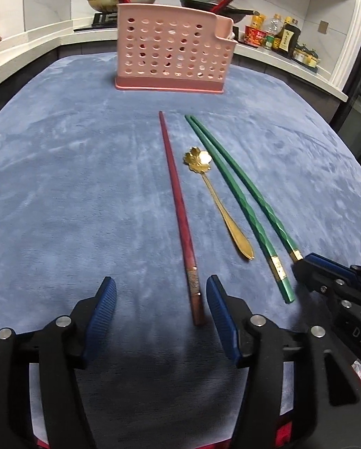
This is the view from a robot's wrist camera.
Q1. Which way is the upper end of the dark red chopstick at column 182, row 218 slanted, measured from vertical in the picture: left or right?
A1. left

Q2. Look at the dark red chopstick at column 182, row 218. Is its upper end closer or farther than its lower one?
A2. farther

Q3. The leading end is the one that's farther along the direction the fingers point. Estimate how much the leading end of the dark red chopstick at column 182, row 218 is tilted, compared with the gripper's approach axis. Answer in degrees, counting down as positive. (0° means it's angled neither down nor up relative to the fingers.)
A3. -44

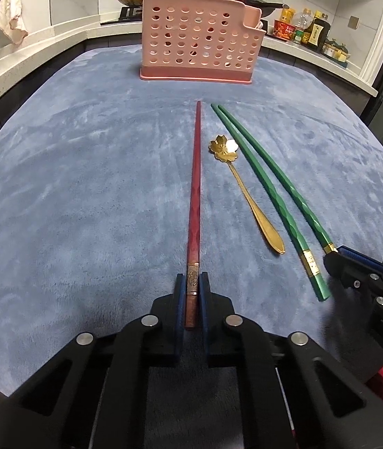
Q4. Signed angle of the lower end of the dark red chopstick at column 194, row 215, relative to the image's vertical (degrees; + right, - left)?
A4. -2

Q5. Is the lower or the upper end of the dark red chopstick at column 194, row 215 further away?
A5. upper

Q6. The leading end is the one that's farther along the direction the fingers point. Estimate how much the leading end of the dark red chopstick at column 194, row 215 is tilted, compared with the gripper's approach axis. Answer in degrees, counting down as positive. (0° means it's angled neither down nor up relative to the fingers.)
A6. -45

